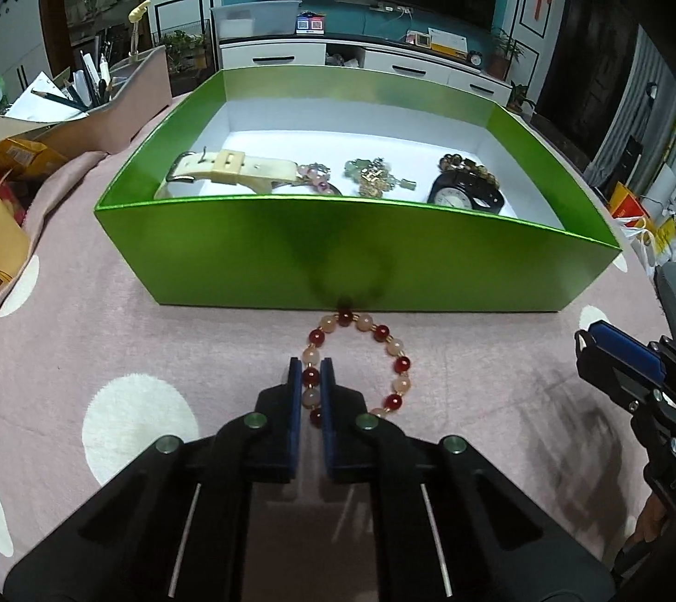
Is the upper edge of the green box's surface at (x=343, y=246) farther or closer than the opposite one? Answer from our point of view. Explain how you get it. Normal (right, down, forward): x=0.03, y=0.86, z=-0.50
Result: Closer
